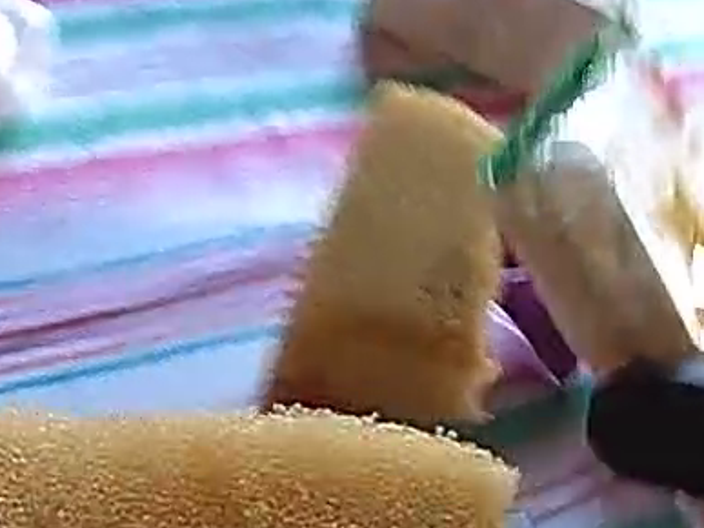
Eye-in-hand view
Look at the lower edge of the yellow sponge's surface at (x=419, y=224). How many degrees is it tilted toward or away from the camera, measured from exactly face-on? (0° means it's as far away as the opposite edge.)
Toward by 34°.
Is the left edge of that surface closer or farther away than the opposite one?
Closer.
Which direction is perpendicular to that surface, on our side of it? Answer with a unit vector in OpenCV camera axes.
(0.16, -0.52, -0.84)
